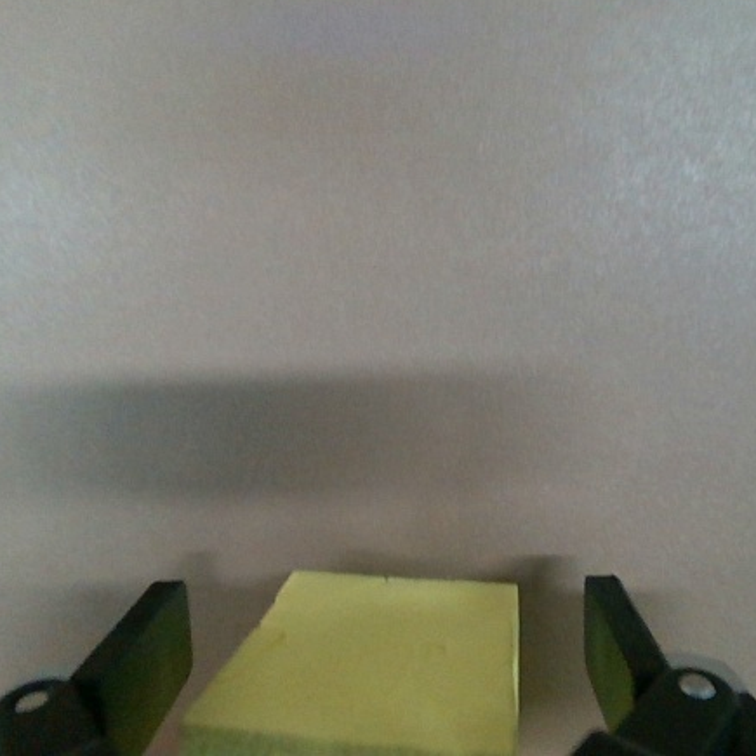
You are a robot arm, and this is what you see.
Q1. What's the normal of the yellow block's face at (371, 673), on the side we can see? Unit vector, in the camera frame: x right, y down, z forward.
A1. [-0.02, -0.99, -0.17]

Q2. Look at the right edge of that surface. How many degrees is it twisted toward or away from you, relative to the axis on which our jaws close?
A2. 1 degree away from me

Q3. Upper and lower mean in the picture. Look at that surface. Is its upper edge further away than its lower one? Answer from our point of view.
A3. Yes

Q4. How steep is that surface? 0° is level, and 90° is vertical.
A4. 87 degrees

